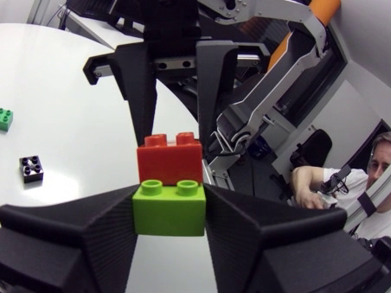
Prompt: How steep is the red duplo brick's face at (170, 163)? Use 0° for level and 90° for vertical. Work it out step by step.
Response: Normal (right, down, forward): x=0.07, y=0.24, z=-0.97
Up: x=0.59, y=-0.67, z=-0.46
Result: 71 deg

